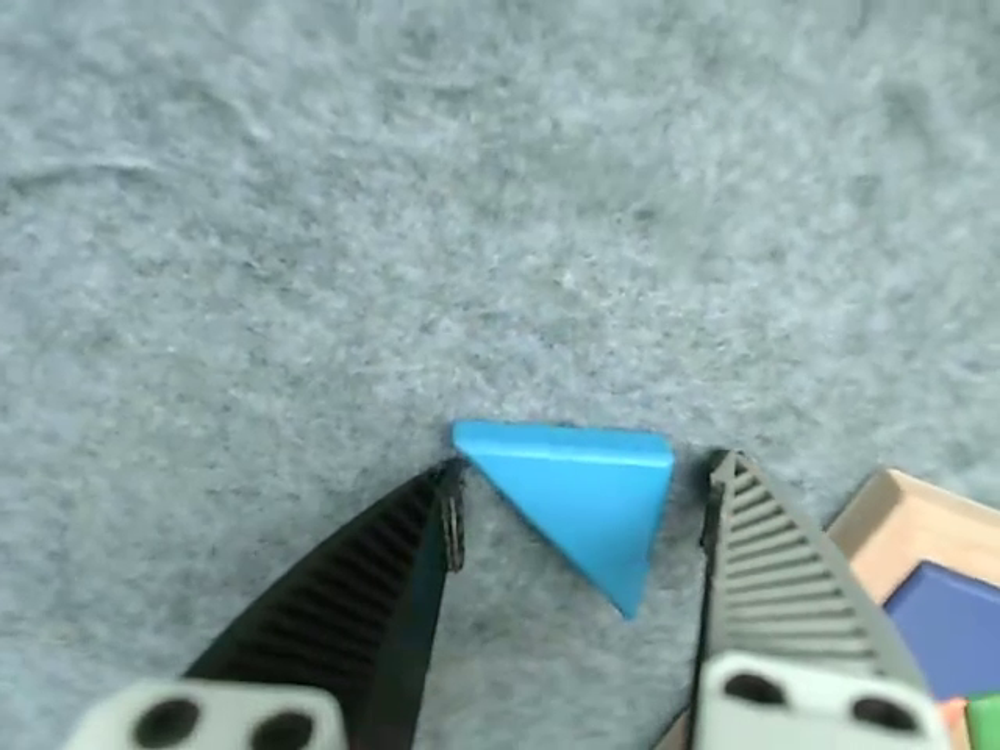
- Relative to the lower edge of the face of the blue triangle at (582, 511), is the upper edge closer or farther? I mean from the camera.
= closer
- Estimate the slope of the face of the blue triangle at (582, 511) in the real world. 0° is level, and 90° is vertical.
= 1°
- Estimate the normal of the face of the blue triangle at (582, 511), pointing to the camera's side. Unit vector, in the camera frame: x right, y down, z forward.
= (-0.04, 0.45, -0.89)
